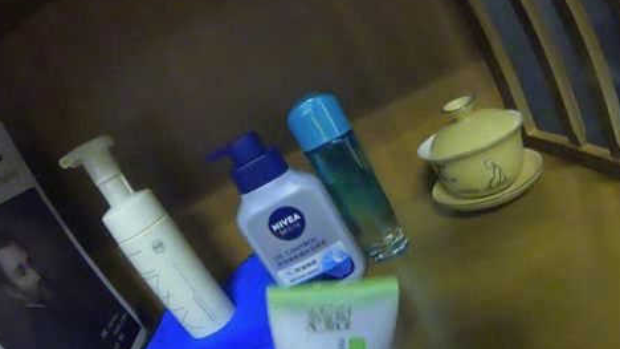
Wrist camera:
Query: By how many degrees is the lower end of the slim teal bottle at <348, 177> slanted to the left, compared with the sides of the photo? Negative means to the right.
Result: -28
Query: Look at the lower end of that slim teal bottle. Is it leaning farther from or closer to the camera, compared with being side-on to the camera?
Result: farther from the camera
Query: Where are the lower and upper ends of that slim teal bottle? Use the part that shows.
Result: <391, 257> and <304, 97>
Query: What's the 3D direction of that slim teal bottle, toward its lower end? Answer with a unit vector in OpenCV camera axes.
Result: (0.44, 0.87, 0.23)
